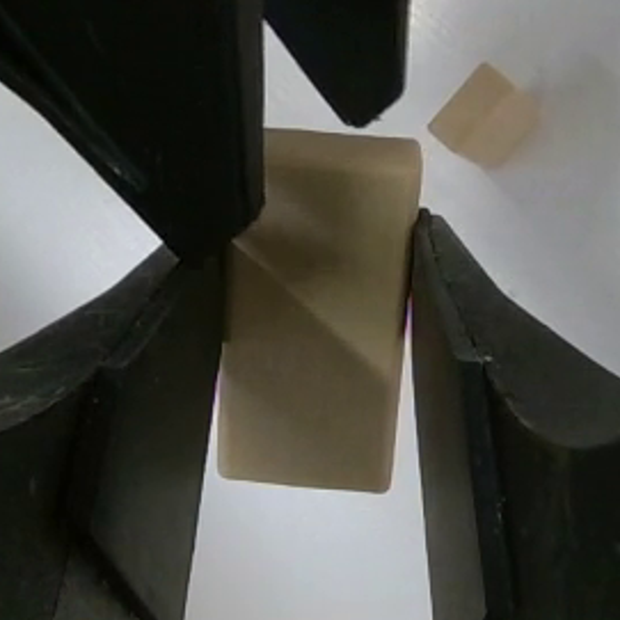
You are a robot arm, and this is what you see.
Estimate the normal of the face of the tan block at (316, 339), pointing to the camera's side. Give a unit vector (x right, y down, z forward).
x=-0.10, y=0.47, z=-0.88

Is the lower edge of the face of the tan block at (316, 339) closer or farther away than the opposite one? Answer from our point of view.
farther away

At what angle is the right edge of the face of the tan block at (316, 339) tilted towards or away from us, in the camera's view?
6° towards

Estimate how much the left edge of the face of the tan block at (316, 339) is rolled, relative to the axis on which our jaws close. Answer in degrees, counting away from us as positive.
3

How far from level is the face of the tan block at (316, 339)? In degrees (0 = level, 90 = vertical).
30°

